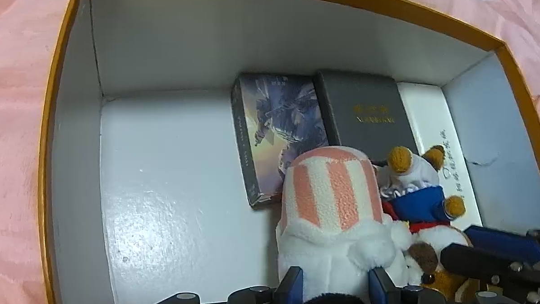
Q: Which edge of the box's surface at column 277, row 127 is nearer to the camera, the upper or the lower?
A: The lower edge
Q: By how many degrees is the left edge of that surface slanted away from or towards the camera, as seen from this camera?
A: Towards the camera by 22°
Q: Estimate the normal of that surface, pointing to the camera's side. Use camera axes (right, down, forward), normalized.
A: x=0.31, y=-0.37, z=-0.88
